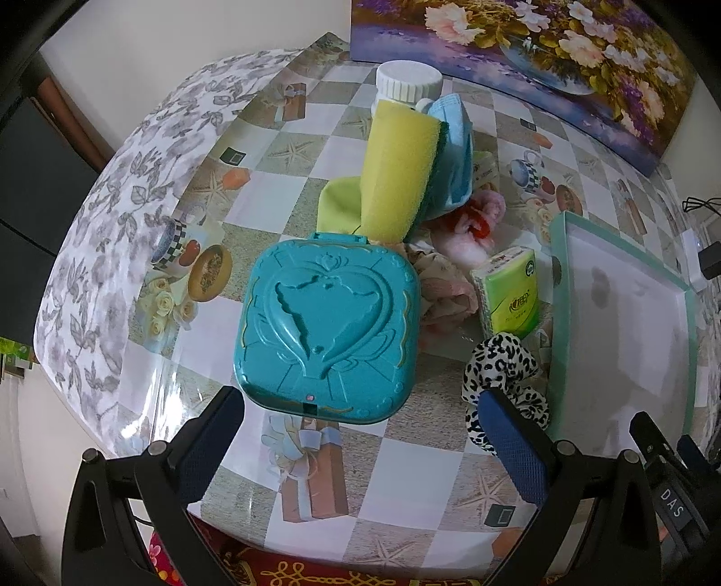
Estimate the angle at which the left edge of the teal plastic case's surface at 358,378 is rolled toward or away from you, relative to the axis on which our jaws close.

Away by 3 degrees.

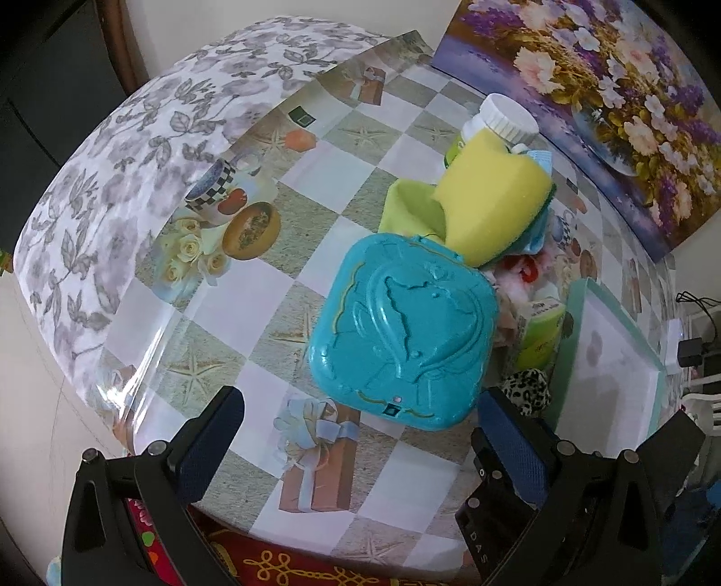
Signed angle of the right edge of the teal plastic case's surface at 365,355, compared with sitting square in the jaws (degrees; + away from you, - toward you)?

5

